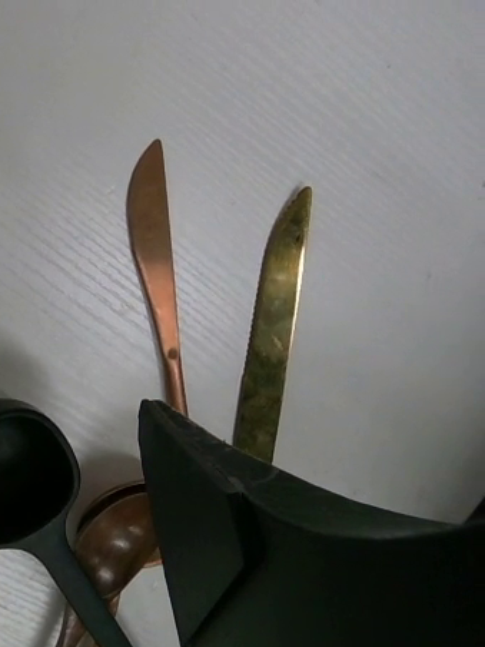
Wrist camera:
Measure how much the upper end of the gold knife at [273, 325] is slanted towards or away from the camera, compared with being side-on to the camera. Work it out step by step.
Ends: upper [298, 187]; lower [249, 457]
Axis, lower to upper (right, down, forward): (0.15, -0.99, -0.06)
Result: 4° towards
